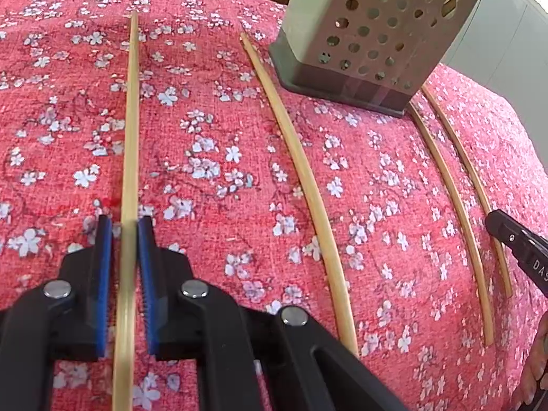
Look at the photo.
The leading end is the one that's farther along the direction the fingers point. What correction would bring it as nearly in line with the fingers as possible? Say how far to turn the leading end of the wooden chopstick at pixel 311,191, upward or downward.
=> turn it downward by 37°
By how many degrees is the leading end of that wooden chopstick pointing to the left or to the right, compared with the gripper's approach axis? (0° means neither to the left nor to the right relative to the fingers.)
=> to the left by 2°
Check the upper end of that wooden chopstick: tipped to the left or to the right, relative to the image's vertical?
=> to the left
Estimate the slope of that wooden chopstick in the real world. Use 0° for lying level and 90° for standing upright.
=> 0°
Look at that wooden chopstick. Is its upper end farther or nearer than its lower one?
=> farther
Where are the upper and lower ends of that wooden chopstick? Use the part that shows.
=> 240,33 and 351,357
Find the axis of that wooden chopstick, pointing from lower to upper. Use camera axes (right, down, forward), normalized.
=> x=-0.27, y=-0.88, z=0.40
